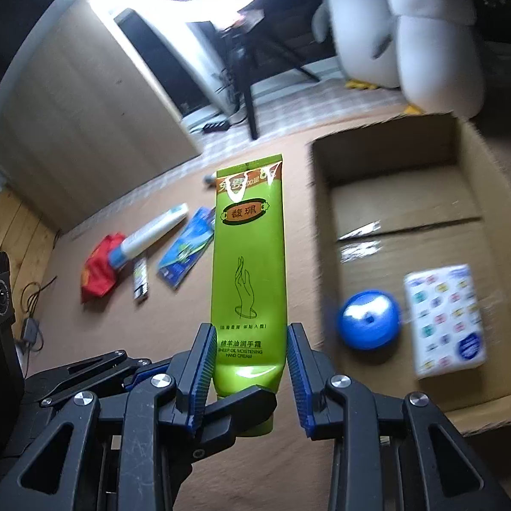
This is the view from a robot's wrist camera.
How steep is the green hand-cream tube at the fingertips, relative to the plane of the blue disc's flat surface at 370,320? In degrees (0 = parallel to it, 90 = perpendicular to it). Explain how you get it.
Ends: upper 249,154; lower 250,397
Axis, lower to upper (right, down, forward): (-0.01, -0.94, 0.35)
Other normal: (-0.48, -0.48, -0.74)
Result: 11°.

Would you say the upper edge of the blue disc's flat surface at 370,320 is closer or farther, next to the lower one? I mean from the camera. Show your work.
Normal (right, down, forward): (-0.48, -0.48, -0.74)
Result: Farther.

